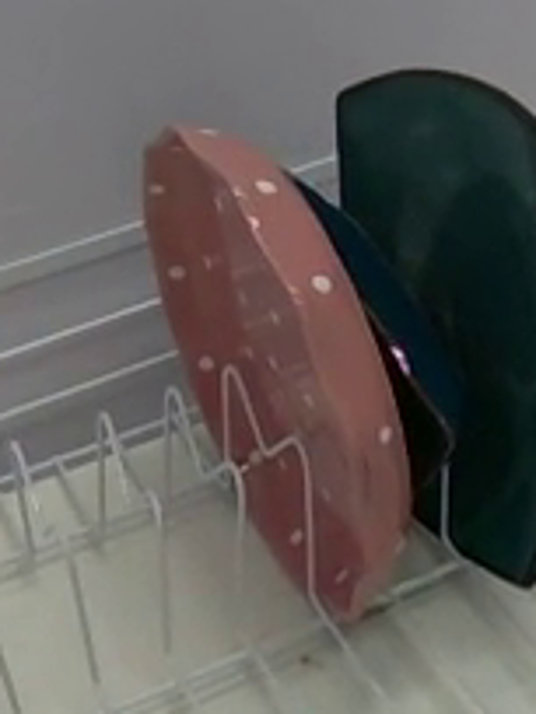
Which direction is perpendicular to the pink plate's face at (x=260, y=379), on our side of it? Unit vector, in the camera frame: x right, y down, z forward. x=-0.91, y=0.33, z=-0.26
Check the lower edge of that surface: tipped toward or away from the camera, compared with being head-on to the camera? away
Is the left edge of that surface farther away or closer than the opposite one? farther away
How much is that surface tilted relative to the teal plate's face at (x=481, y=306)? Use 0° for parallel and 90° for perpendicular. 11°
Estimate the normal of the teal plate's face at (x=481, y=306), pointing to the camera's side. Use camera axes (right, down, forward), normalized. x=-0.95, y=0.14, z=-0.28
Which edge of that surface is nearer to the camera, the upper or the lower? upper
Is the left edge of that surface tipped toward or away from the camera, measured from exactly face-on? away
